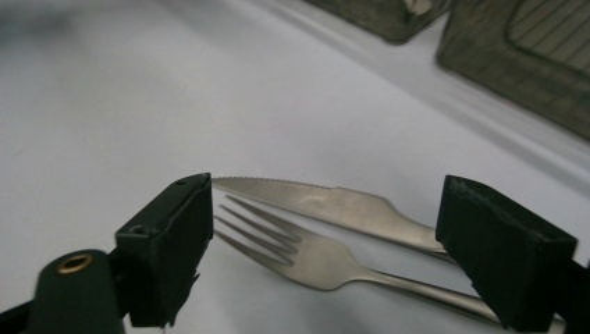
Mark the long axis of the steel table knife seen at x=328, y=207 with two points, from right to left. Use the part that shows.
x=456, y=240 and x=214, y=176

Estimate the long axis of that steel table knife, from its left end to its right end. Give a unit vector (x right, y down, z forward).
[0.93, 0.22, -0.29]

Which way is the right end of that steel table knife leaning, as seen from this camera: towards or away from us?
Towards

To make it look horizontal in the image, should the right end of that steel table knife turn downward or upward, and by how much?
Turn it up by 15°

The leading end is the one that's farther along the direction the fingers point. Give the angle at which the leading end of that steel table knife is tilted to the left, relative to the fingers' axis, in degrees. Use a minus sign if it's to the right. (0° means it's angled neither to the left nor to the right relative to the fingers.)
69

